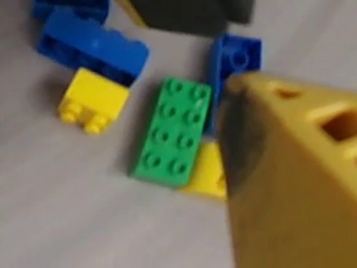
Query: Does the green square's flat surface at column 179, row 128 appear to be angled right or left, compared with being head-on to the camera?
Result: right
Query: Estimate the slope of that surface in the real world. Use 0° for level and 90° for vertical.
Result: 2 degrees
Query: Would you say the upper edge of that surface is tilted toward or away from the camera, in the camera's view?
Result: away from the camera
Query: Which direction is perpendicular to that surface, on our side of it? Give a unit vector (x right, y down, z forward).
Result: (0.31, -0.25, -0.92)
